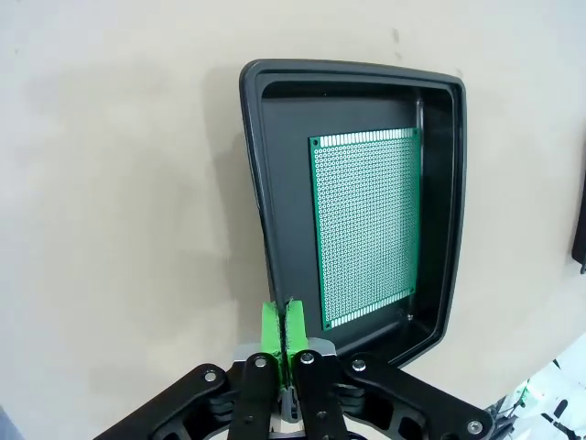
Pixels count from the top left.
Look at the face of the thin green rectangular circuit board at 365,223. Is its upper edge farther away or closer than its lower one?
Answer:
closer
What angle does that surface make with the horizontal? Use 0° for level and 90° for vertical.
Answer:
6 deg
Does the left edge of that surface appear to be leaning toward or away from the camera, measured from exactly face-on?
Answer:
toward
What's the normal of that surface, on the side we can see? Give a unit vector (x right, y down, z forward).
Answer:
(0.40, 0.25, -0.88)
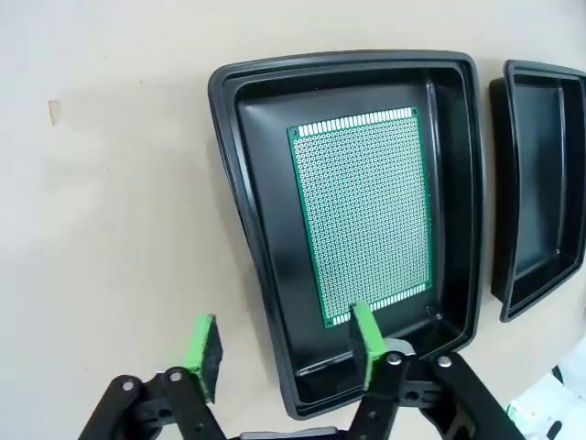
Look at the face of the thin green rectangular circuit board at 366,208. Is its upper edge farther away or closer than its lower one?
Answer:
closer
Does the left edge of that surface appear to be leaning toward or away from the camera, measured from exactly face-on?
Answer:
toward
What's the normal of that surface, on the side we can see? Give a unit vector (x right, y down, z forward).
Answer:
(0.28, 0.24, -0.93)
